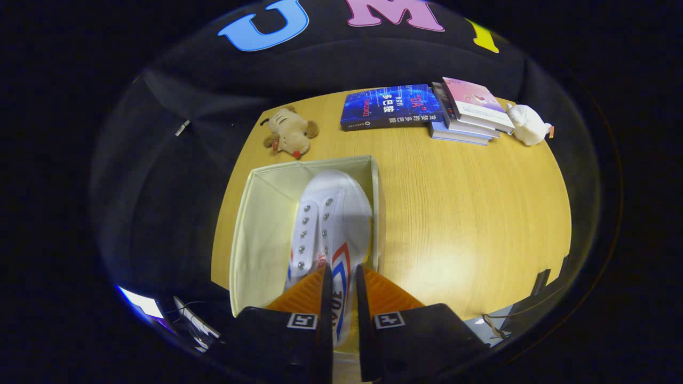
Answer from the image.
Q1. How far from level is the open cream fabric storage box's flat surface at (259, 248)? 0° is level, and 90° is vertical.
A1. 87 deg

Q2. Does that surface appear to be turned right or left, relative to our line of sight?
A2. Right

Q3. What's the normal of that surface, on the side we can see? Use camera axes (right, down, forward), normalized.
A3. (0.94, -0.06, -0.34)

